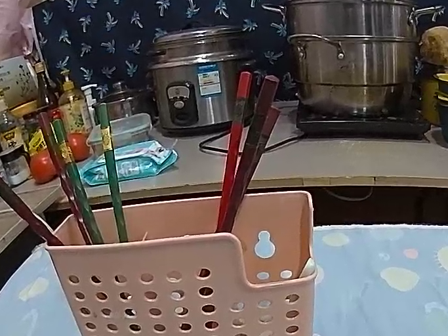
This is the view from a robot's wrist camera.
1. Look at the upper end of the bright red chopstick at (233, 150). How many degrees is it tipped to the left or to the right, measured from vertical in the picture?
10° right.
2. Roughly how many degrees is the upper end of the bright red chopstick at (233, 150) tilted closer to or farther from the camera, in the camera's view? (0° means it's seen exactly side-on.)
4° farther.
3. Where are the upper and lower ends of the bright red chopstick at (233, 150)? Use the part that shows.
(247, 71) and (220, 231)
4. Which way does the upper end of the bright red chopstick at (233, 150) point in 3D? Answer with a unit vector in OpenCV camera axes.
x=0.15, y=-0.99, z=0.02
